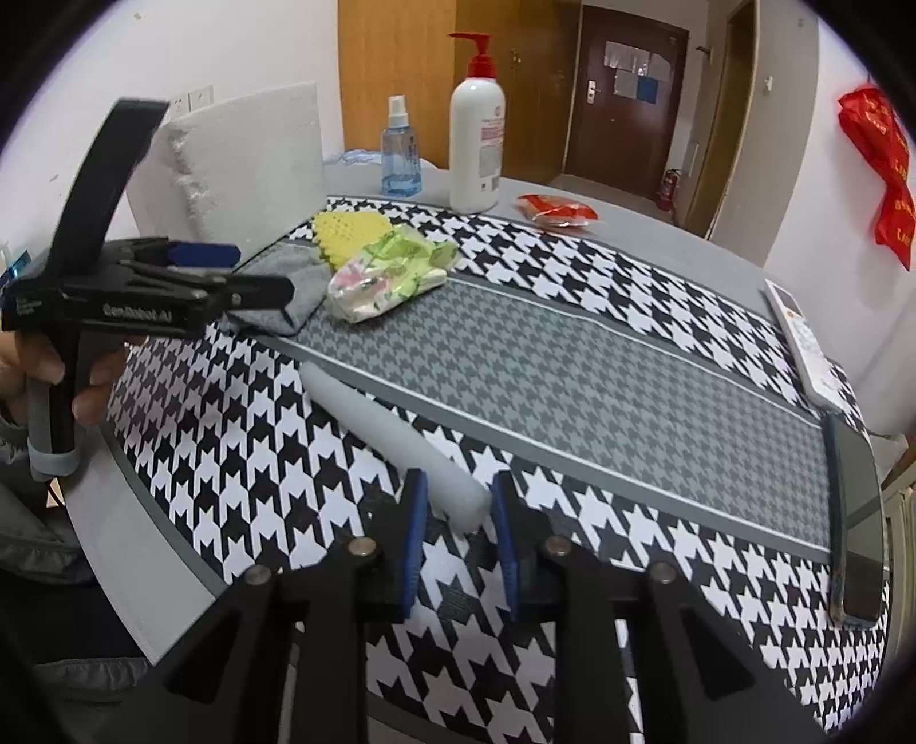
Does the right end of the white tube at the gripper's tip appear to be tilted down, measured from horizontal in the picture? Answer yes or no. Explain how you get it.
Ends: right (491, 511); left (300, 367)
Result: Yes
